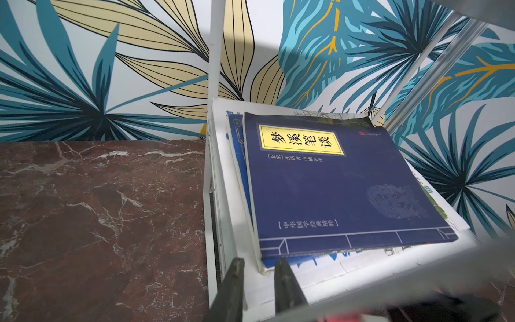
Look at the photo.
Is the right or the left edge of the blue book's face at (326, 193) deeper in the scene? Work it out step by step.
Normal (right, down, forward): x=0.23, y=-0.61, z=-0.76
Result: Right

